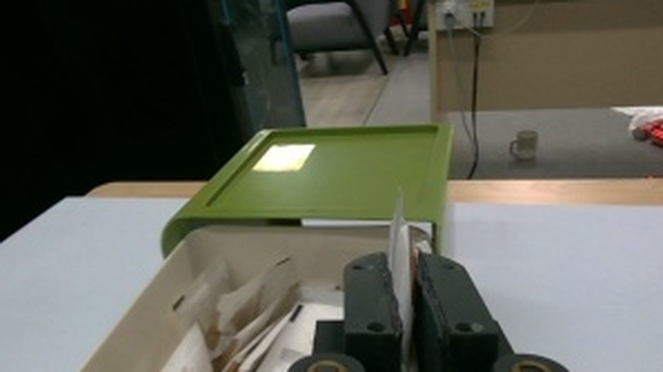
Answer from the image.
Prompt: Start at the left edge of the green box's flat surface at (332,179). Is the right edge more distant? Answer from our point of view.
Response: no

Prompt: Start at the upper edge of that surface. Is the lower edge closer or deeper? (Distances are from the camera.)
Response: closer

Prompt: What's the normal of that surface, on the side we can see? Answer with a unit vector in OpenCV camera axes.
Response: x=-0.15, y=-0.89, z=-0.43

